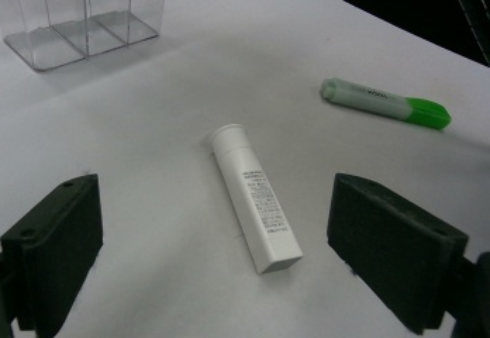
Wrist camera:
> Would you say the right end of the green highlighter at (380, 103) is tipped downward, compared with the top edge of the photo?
yes
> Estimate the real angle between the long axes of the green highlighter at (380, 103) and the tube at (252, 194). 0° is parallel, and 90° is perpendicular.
66°
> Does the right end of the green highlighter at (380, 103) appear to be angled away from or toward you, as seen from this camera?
away
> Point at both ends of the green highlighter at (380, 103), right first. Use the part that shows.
(451, 120) and (320, 89)
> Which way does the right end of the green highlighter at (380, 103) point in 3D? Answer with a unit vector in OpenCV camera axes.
[0.95, 0.21, 0.23]
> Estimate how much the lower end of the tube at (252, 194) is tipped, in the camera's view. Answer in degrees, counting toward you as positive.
25
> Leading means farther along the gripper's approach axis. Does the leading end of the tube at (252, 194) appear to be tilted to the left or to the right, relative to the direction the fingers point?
left
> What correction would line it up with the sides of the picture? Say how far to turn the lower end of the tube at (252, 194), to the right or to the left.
turn it left by 25°
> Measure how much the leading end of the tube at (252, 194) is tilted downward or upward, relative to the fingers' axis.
up by 38°
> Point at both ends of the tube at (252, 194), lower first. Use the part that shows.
(285, 267) and (221, 127)
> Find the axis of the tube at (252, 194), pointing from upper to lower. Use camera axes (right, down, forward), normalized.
[0.37, 0.79, -0.48]
